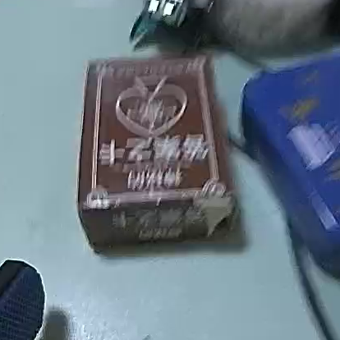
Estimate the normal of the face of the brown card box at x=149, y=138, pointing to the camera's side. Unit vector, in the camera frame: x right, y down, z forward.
x=-0.04, y=-0.59, z=-0.81

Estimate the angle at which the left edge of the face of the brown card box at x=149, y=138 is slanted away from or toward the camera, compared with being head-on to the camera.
5 degrees away

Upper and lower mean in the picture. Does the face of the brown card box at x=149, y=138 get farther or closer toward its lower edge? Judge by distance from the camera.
Closer

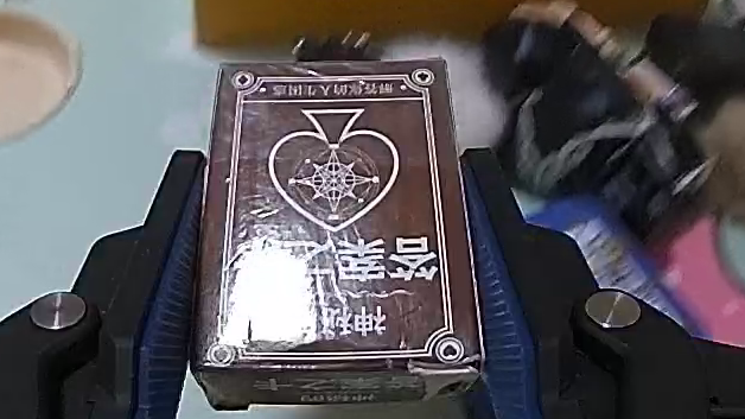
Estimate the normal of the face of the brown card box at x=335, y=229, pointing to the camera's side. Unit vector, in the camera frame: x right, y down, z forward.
x=0.02, y=-0.49, z=-0.87

